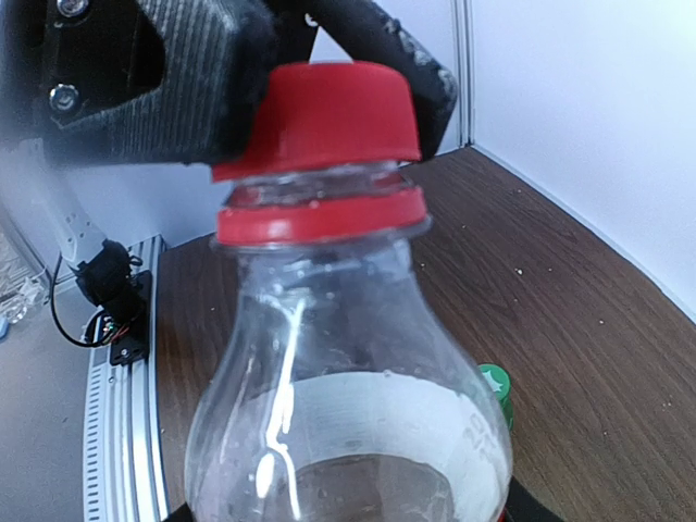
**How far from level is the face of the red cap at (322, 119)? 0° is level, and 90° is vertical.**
53°.

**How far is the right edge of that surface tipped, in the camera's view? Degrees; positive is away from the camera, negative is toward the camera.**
2

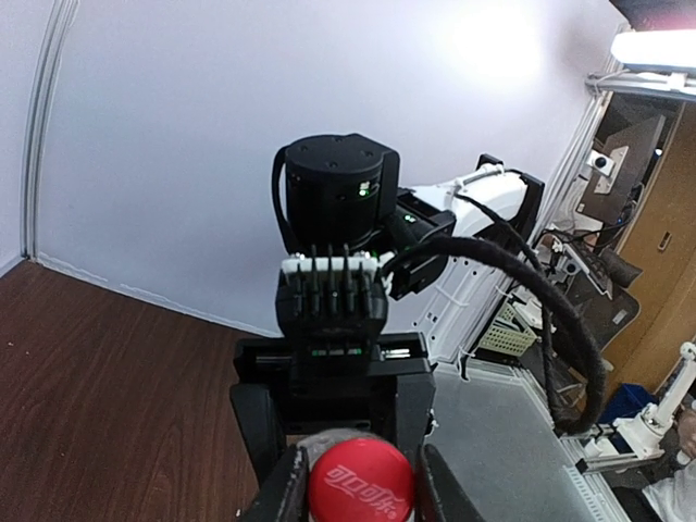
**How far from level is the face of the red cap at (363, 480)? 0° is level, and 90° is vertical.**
39°.

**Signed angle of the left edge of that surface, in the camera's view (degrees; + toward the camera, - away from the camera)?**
2

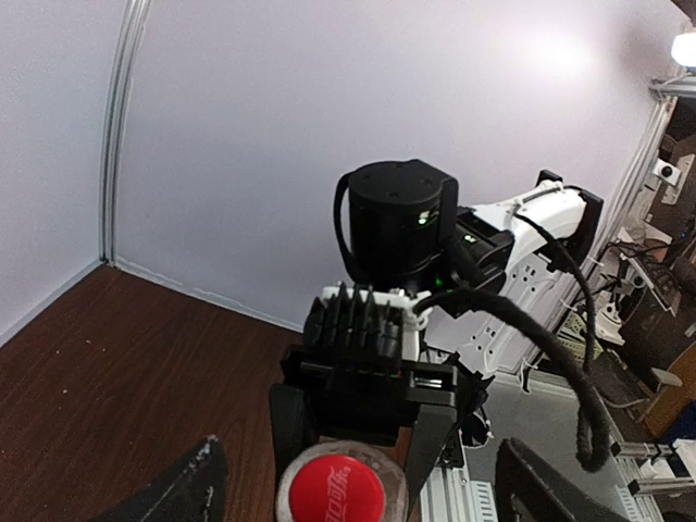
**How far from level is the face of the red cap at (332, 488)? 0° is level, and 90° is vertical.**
39°.

